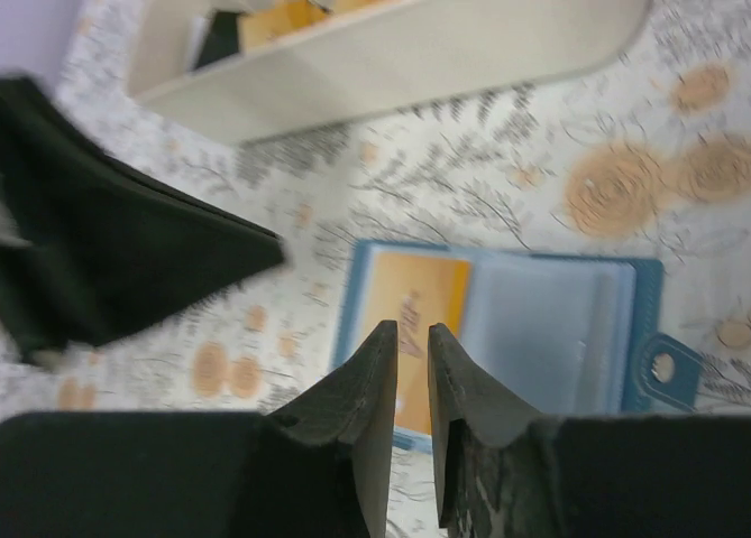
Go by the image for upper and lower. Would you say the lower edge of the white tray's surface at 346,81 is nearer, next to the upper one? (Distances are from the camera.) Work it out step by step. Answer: Normal (right, down, forward): (-0.12, 0.98, -0.15)
Result: no
